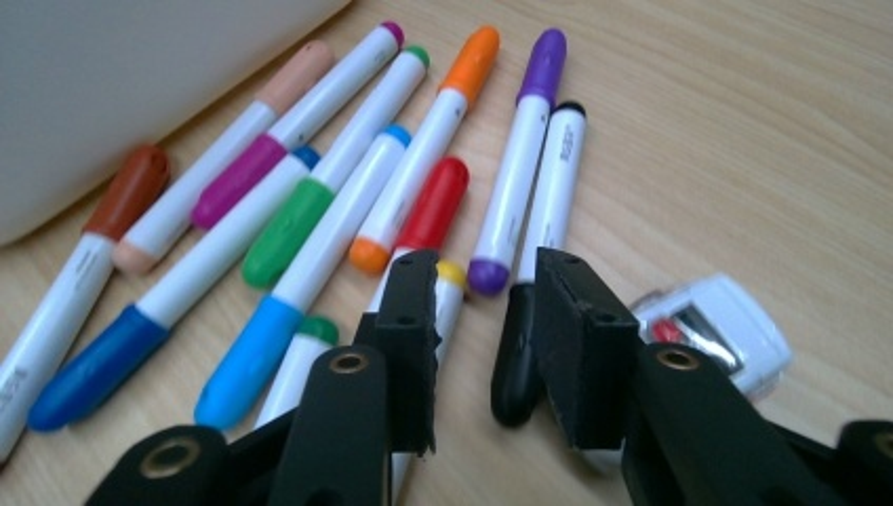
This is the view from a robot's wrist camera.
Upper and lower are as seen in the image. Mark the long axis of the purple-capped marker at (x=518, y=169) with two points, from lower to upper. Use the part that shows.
(x=484, y=294) and (x=555, y=29)
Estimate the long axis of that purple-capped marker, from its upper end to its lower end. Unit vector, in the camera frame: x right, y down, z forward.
[-0.28, 0.87, -0.41]
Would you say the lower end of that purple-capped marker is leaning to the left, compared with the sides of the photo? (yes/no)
yes
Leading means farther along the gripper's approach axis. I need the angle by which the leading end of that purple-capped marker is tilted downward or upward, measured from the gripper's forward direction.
47° upward
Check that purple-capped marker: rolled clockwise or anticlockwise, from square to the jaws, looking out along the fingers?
clockwise
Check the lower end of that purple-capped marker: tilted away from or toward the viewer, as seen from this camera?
toward the viewer
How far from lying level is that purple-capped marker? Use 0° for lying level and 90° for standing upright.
0°
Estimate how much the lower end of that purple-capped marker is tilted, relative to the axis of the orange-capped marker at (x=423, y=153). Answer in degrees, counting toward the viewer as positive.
1
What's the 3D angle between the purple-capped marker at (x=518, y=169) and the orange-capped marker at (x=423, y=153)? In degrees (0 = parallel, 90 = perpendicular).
8°
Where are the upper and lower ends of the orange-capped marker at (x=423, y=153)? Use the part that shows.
(x=493, y=28) and (x=358, y=268)
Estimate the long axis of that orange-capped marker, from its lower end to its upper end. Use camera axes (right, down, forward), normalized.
[0.40, -0.83, 0.38]
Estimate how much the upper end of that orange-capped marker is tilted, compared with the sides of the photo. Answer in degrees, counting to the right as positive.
29
